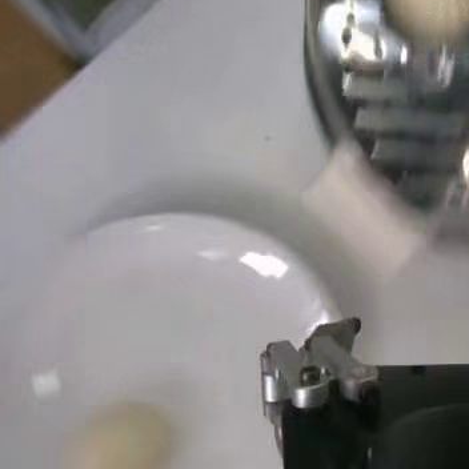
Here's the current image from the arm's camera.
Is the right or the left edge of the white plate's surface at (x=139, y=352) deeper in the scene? left
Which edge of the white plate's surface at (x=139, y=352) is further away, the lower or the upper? lower
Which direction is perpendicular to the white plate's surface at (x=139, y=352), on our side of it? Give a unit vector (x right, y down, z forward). [-0.16, 0.08, -0.98]
